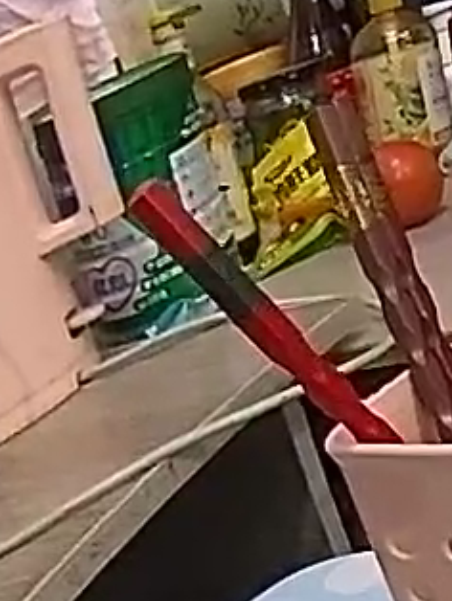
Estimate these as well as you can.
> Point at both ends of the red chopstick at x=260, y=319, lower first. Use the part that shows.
x=388, y=450 and x=137, y=187
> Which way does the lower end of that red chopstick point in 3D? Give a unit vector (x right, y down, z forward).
x=0.70, y=0.69, z=0.20
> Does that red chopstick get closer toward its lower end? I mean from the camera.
No.
